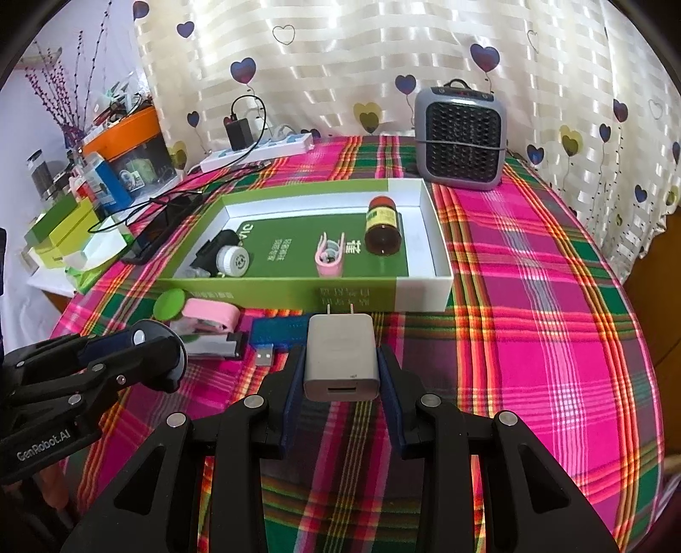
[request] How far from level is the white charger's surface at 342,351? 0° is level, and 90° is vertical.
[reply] 7 degrees
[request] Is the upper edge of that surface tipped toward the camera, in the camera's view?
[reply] no
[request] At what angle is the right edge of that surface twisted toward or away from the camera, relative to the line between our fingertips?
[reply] toward the camera by 4 degrees
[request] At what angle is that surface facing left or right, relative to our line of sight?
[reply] left by 4 degrees
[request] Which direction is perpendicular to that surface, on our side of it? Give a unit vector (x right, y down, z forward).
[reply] [-0.06, -0.78, -0.63]
